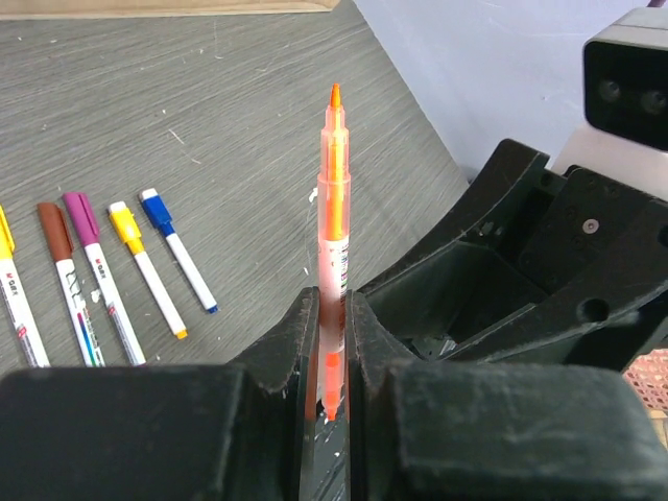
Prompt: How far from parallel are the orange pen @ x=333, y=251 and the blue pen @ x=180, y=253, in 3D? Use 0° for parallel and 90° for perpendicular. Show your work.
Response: Ends: upper x=336, y=84; lower x=331, y=419
Axis, lower to upper (right, down, forward): [0.01, -0.88, -0.48]
Other ends: upper x=145, y=190; lower x=214, y=312
Other axis, lower to upper: [-0.47, -0.88, -0.10]
Result: 35 deg

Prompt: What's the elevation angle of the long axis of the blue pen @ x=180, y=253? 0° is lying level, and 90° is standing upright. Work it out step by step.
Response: Ends: lower x=214, y=312; upper x=145, y=190
Axis, upper to lower (right, down, forward): [0.47, 0.88, 0.10]
Up: [0.61, -0.27, -0.75]
Result: 2 deg

